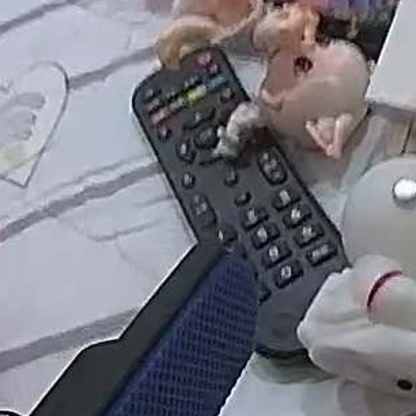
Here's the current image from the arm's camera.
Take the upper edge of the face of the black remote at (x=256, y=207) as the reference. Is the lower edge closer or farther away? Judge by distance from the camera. Closer
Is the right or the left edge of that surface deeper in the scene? Left
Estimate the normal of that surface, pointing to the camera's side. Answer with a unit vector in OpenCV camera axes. (-0.44, -0.53, -0.73)
